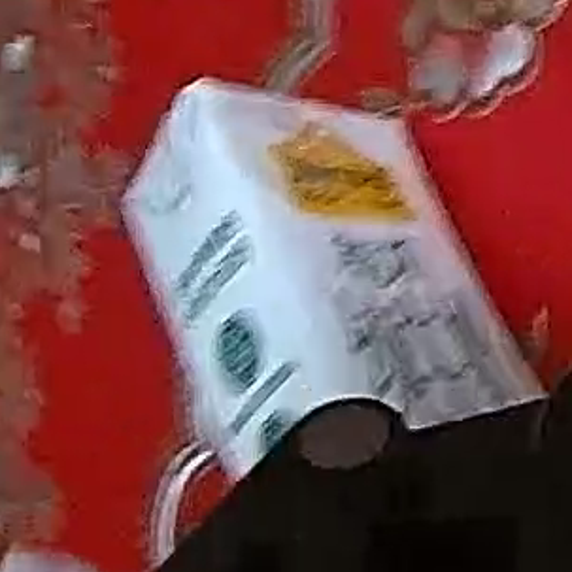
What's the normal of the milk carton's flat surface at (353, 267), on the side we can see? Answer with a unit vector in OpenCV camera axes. x=0.45, y=-0.61, z=-0.66
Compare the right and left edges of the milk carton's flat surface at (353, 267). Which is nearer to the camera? Left.
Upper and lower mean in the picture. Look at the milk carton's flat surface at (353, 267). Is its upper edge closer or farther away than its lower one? Farther away.
